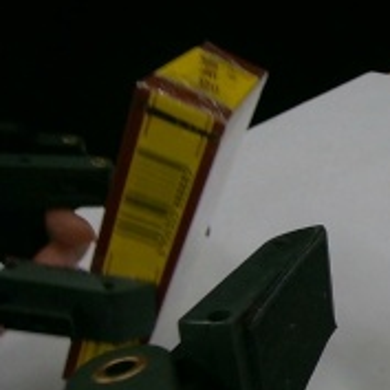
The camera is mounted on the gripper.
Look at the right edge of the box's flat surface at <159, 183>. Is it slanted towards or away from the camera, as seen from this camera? Towards
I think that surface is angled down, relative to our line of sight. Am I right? Yes
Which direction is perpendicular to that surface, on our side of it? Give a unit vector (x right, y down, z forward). [-0.29, 0.46, -0.84]
